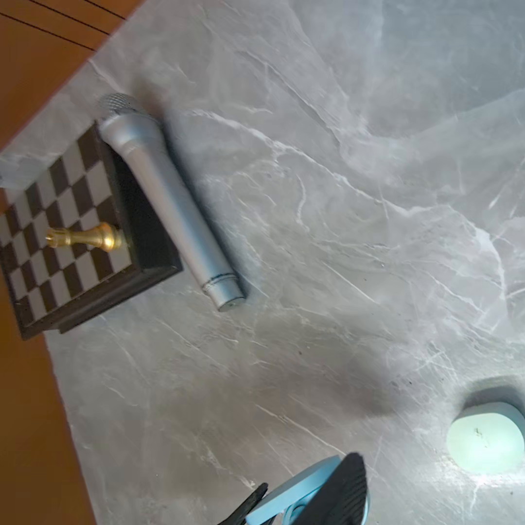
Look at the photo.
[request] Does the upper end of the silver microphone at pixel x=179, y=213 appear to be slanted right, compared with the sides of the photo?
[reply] No
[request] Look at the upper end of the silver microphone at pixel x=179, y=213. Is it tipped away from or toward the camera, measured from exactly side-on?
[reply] Away from the camera
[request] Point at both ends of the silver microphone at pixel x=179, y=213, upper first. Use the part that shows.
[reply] x=109, y=94 and x=233, y=307
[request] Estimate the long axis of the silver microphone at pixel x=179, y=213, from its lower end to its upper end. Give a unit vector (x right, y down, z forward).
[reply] [-0.44, -0.82, 0.36]
